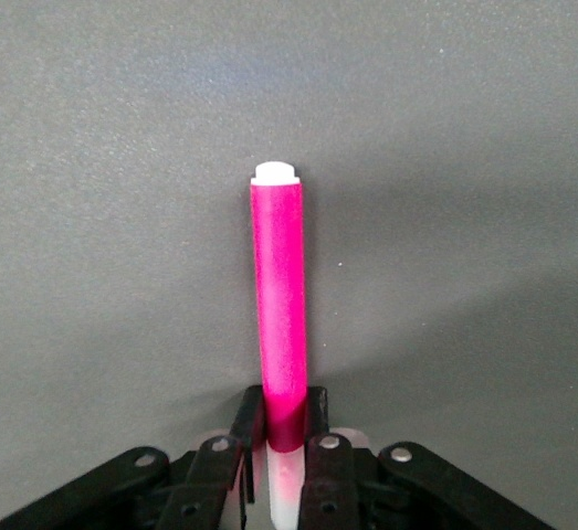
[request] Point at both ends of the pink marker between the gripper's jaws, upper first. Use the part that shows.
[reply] (274, 161) and (290, 529)
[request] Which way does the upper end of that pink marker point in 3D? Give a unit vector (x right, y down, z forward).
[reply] x=-0.03, y=-0.96, z=-0.29
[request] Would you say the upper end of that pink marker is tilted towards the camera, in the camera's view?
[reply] Yes.
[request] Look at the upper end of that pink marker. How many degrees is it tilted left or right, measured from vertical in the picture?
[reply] 2° left.
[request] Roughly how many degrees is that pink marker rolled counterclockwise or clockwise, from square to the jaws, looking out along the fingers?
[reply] 0°.
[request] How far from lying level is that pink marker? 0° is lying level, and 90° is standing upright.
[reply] 4°.
